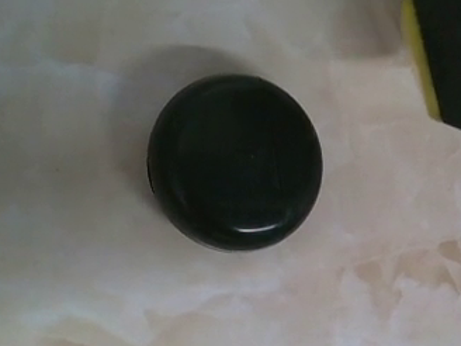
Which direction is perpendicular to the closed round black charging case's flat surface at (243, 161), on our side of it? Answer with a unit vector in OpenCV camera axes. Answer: (0.34, -0.14, -0.93)
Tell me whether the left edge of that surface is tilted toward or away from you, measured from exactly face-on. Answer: toward
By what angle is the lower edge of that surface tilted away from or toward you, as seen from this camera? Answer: toward by 10 degrees
